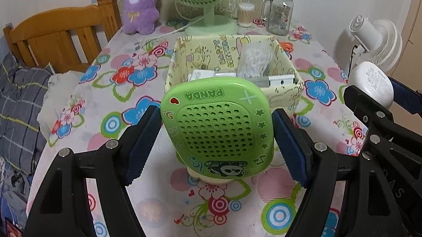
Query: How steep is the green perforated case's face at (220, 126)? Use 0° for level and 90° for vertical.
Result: 71°
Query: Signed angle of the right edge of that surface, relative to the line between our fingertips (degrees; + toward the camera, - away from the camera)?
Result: 11
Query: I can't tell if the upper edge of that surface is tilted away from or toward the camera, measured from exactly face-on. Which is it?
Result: Toward
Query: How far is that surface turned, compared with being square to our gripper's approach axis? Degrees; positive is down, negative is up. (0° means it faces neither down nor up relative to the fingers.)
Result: 1
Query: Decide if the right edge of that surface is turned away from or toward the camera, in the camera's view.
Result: Toward
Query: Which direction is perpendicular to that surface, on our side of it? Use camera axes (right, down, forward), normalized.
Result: (-0.20, 0.56, -0.81)
